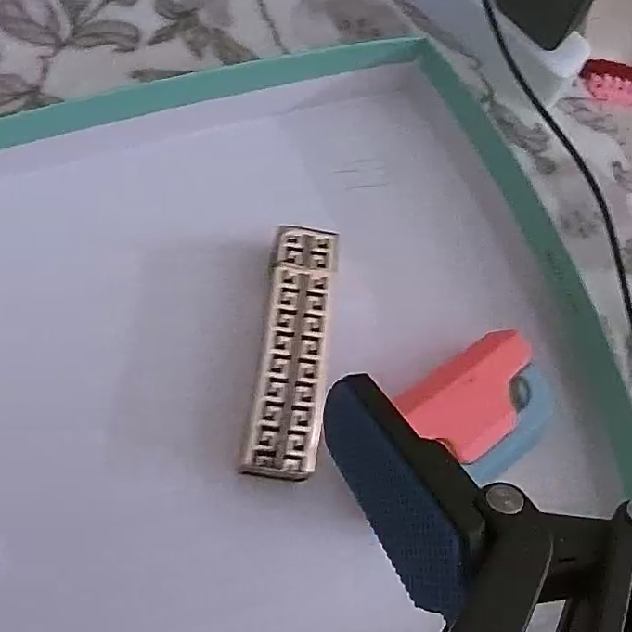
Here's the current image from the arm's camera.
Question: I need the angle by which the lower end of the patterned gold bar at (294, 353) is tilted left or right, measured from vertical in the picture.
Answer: left by 5°

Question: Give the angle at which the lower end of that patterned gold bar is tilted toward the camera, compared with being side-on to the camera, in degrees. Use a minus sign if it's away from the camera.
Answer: 18

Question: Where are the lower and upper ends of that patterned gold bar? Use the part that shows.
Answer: (280, 480) and (301, 226)

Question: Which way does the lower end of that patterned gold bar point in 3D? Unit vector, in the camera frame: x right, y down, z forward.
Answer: x=-0.04, y=0.93, z=-0.36

